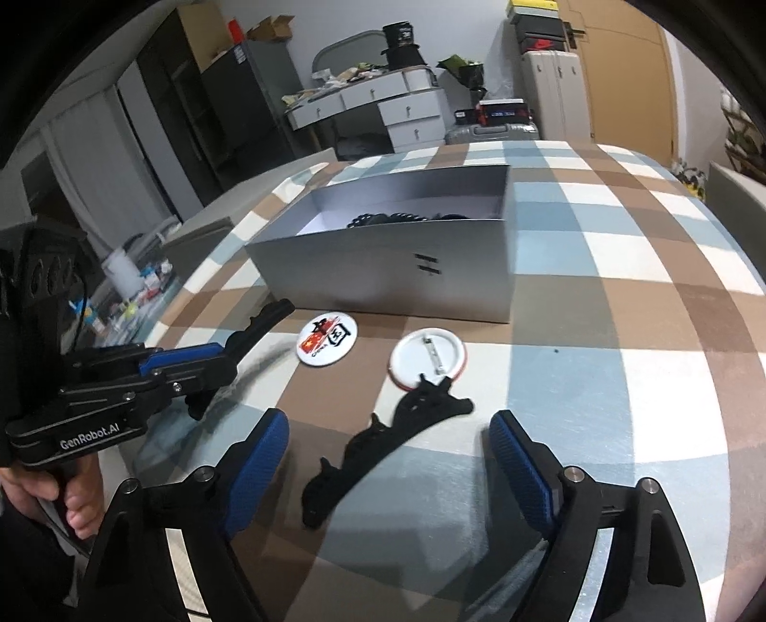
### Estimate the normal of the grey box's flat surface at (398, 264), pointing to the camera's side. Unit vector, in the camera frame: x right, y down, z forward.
(-0.38, 0.68, -0.62)

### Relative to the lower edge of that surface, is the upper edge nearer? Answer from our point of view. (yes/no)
yes

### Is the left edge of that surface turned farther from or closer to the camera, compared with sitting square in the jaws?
farther

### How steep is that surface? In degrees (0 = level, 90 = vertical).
89 degrees

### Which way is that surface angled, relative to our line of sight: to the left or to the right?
left

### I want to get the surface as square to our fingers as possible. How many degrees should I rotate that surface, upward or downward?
turn it up by 37 degrees

